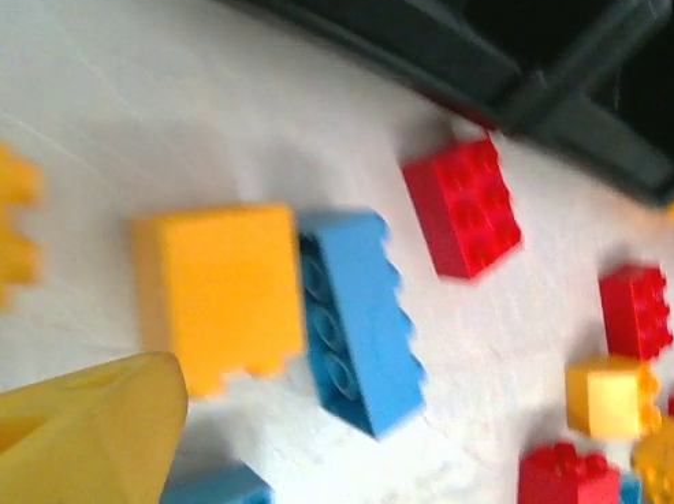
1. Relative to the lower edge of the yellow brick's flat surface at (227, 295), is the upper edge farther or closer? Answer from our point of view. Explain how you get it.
Normal (right, down, forward): [0.52, 0.08, -0.85]
Result: Closer
